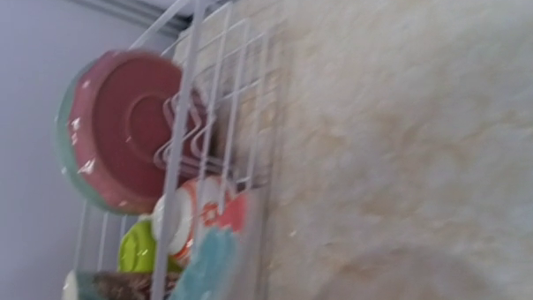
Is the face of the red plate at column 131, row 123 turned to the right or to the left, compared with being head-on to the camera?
Right.
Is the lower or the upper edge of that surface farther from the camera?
Upper.
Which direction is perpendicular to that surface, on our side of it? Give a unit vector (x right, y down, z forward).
[0.76, -0.09, -0.64]
